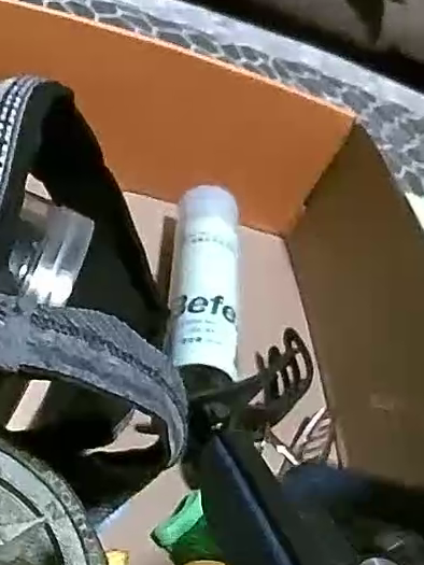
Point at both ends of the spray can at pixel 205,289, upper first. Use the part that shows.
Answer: 206,186 and 201,391
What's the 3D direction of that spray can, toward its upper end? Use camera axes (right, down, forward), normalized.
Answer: [0.00, -0.70, 0.71]
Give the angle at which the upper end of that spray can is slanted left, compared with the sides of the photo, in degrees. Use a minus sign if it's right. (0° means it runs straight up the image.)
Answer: -1
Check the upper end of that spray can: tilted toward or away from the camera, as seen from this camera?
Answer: away from the camera
